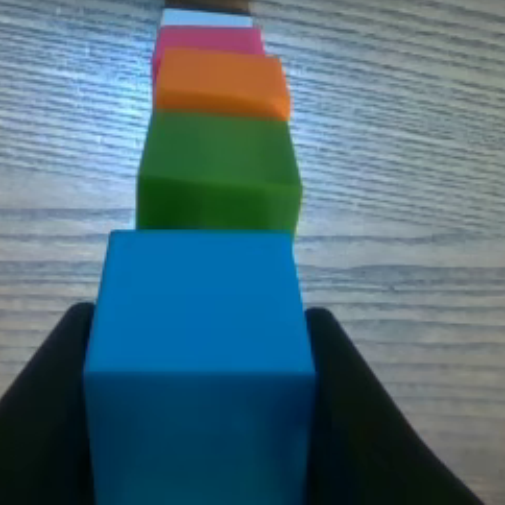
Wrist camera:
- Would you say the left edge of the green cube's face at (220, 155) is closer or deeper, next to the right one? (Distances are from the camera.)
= Closer.
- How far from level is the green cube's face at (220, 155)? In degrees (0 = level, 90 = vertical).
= 84°.
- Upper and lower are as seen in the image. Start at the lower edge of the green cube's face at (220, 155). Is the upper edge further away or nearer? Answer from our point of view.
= Further away.
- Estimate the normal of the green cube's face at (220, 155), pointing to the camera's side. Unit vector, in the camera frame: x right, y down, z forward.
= [0.11, -0.76, -0.63]
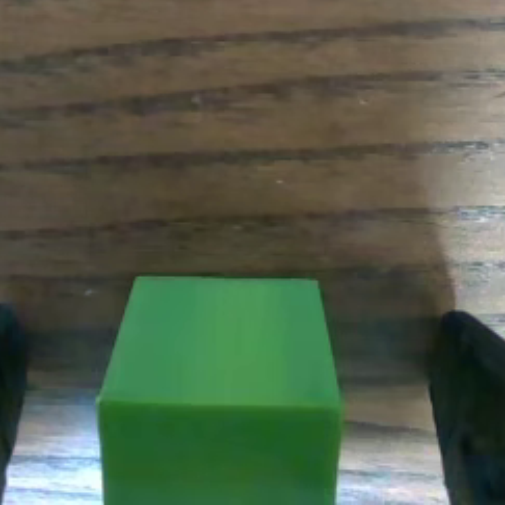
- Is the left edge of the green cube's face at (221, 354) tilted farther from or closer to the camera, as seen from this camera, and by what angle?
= 3° closer to the camera.
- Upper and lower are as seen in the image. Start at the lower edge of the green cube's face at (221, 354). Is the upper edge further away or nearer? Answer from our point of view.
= Further away.
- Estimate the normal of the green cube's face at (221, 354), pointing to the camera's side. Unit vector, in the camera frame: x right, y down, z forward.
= [0.05, -0.87, -0.49]
